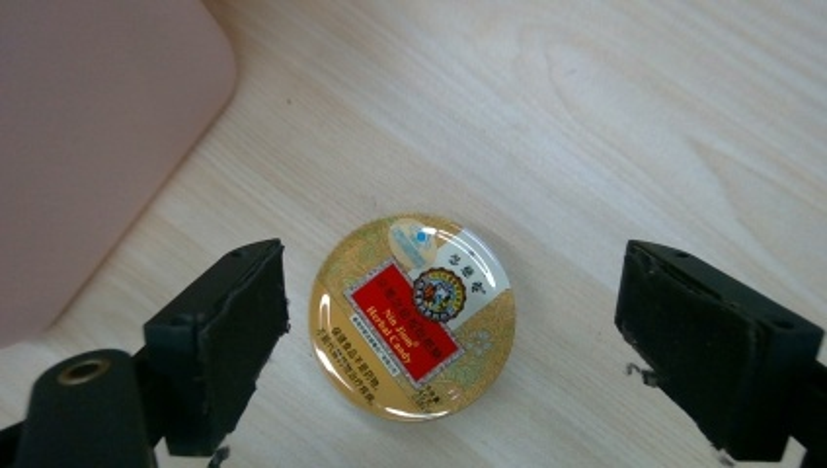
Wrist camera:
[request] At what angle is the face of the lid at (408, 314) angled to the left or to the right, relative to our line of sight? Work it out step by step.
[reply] Normal (right, down, forward): (0.00, -0.12, -0.99)
Result: 1 deg to the left
